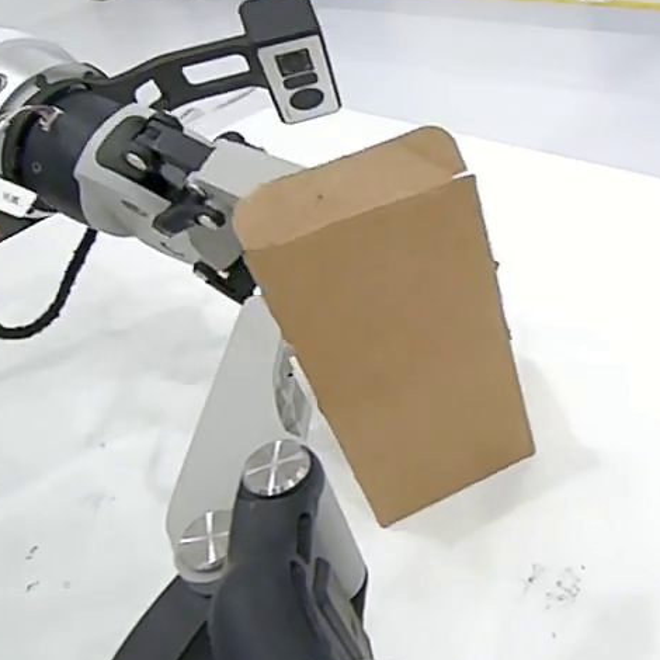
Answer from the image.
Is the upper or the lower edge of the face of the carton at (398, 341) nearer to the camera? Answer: Upper
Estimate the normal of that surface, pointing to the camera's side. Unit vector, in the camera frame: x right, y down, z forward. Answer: (0.19, 0.59, -0.78)
